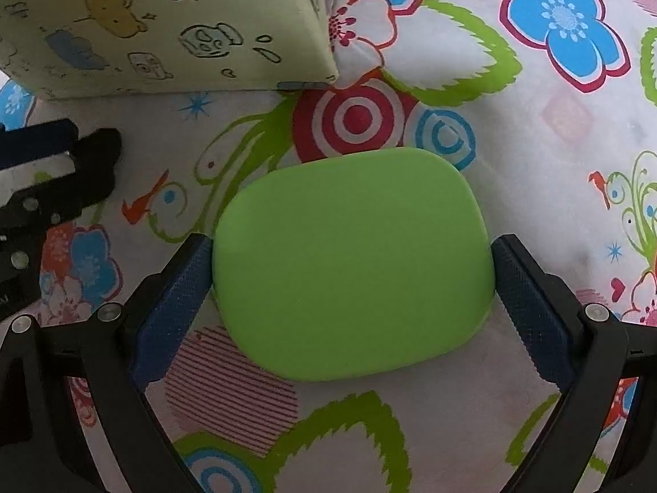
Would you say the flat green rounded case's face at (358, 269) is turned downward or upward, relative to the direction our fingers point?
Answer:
Upward
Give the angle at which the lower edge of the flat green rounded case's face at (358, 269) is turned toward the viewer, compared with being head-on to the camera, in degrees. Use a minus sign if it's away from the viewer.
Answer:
4
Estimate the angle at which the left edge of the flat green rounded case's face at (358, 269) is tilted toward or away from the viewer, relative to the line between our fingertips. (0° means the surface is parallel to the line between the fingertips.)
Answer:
Away from the viewer by 1 degree
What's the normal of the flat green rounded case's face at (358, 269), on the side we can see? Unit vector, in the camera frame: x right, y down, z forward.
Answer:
(-0.08, -0.14, -0.99)
